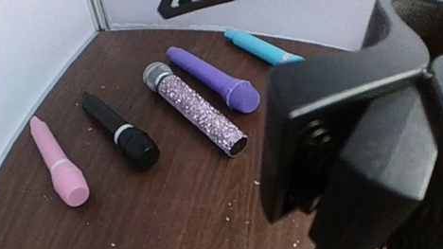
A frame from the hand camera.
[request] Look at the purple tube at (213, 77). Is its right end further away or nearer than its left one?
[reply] Nearer.
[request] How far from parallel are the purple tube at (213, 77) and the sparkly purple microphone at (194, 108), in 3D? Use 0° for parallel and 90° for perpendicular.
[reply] 7°.
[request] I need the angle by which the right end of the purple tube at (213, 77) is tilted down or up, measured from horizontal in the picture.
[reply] 33° down.
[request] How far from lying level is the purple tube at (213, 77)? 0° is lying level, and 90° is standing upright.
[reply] 4°.
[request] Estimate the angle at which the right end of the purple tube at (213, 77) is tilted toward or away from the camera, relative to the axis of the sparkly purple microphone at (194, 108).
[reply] 7° toward.
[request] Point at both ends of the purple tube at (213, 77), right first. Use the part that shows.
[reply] (258, 107) and (168, 49)
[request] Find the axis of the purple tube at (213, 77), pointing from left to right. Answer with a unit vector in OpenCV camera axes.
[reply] x=0.61, y=0.49, z=-0.62
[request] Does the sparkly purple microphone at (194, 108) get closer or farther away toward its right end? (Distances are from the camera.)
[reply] Closer.
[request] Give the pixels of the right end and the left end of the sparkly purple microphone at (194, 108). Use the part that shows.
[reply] (242, 150) and (146, 67)
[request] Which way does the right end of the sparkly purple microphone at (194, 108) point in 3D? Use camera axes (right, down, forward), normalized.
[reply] x=0.64, y=0.56, z=-0.53
